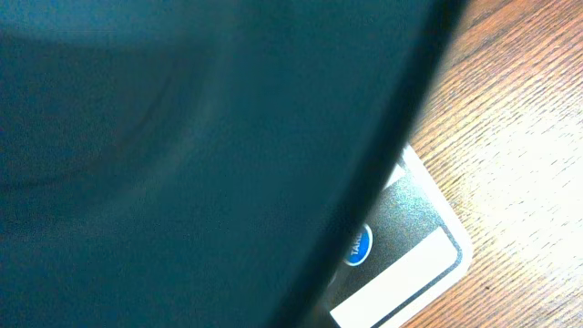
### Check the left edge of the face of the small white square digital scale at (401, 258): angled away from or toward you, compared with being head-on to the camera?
Toward.

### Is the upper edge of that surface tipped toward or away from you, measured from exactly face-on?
Toward.

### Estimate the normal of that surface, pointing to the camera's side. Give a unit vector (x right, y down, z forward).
[0.13, 0.12, -0.98]

